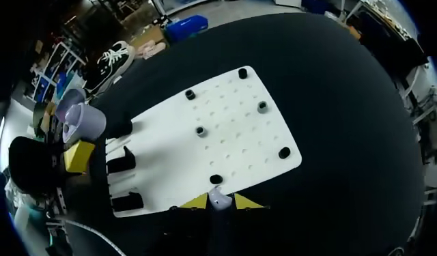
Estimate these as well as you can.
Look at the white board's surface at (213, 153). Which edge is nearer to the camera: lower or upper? The lower edge
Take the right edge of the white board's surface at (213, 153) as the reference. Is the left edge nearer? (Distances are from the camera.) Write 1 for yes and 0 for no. 0
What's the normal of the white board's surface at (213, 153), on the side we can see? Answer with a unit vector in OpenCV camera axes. [-0.22, -0.35, -0.91]
